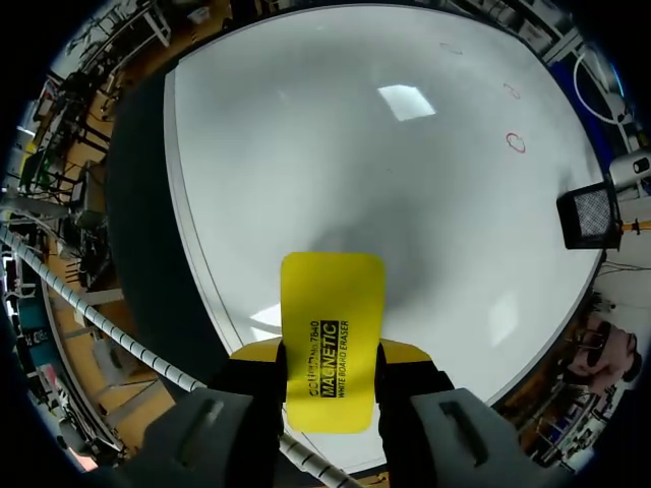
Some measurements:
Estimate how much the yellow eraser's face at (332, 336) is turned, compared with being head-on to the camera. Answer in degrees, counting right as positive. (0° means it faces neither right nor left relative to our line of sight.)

2

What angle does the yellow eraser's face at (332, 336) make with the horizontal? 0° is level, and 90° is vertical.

3°

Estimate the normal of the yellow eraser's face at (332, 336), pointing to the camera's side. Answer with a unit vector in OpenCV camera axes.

[0.00, -0.11, -0.99]

